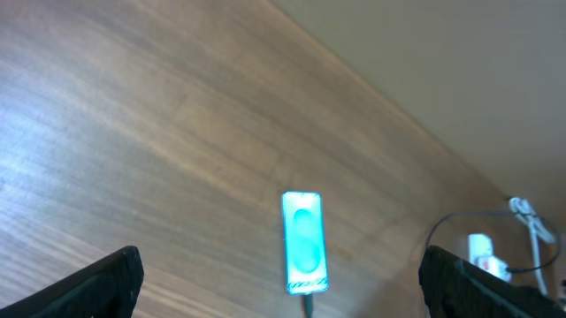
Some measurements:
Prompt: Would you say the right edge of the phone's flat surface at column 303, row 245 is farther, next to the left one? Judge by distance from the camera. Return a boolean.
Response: True

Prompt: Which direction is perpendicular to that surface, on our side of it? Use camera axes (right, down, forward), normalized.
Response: [0.45, -0.27, -0.85]

